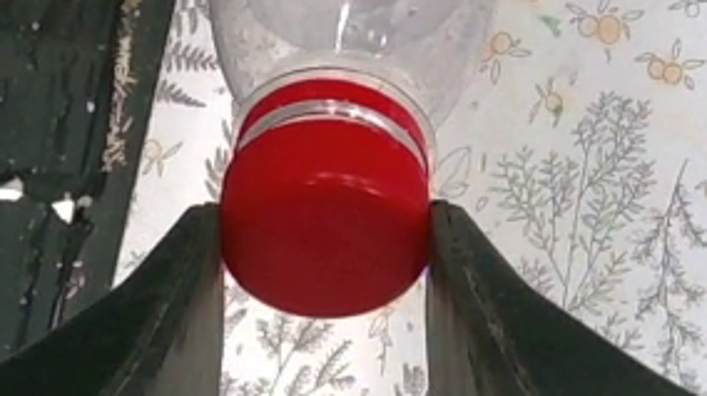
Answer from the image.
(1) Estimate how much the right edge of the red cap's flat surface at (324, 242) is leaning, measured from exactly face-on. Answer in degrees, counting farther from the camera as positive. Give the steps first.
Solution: Normal (right, down, forward): x=0.04, y=0.60, z=-0.80
Result: 1
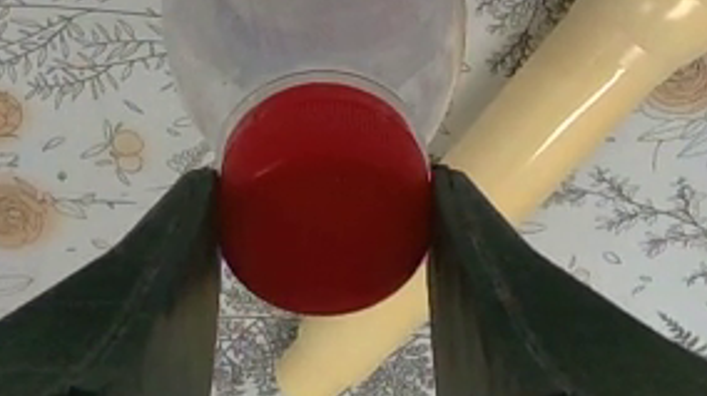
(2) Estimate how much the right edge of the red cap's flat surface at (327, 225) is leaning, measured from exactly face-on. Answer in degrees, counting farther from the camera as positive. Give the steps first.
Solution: Normal (right, down, forward): x=0.09, y=0.51, z=-0.86
Result: 4
